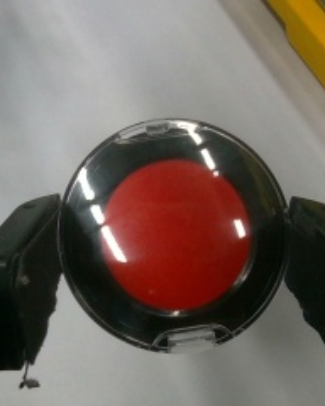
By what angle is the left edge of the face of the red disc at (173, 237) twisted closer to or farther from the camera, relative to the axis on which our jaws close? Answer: farther from the camera by 1°
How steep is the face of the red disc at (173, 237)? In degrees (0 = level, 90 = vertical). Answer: 14°
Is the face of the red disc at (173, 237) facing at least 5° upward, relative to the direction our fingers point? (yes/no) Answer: yes
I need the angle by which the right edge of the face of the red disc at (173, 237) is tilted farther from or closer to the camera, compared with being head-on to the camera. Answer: farther from the camera by 5°
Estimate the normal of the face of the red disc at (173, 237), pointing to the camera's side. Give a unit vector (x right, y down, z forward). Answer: x=0.06, y=-0.06, z=-1.00
